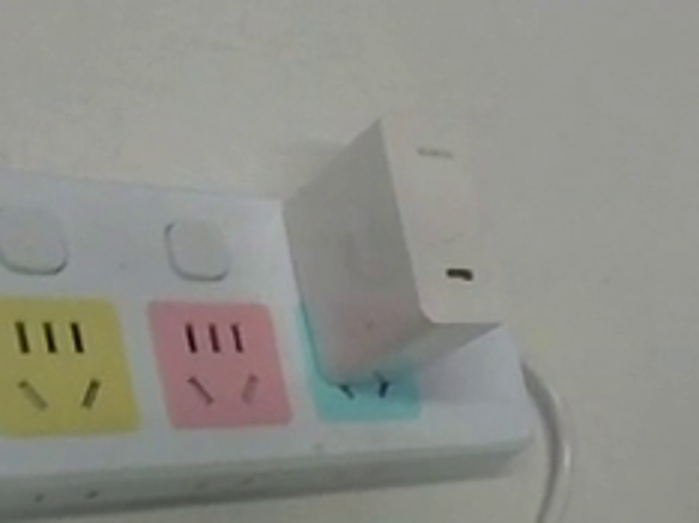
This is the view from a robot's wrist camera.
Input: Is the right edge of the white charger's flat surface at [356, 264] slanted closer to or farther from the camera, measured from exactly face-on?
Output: closer
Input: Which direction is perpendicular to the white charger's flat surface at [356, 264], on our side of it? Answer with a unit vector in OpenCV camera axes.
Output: (-0.84, 0.02, -0.54)
